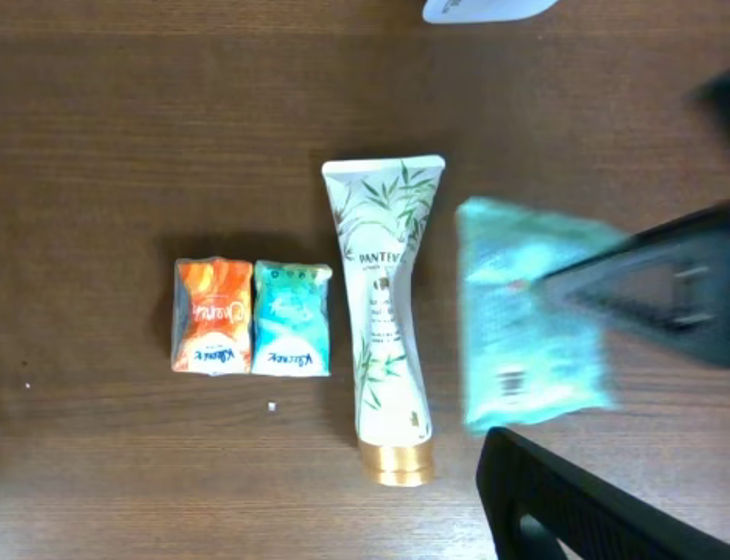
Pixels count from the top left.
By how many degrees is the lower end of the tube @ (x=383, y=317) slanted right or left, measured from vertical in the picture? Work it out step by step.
Ends: lower (x=396, y=485); upper (x=370, y=156)
Result: 4° right.
